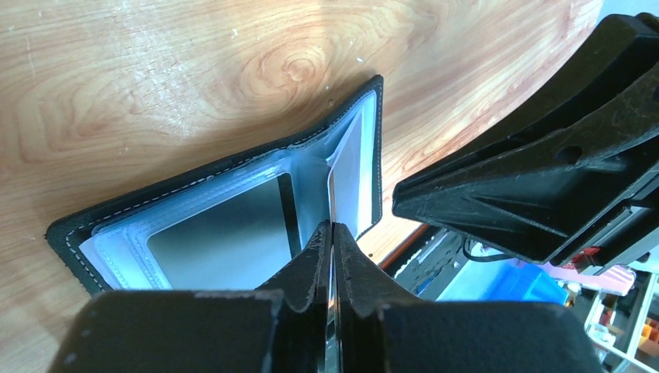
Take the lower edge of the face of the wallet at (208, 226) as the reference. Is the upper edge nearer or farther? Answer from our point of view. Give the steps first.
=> Normal (right, down, forward): x=0.67, y=0.36, z=-0.65
Result: Nearer
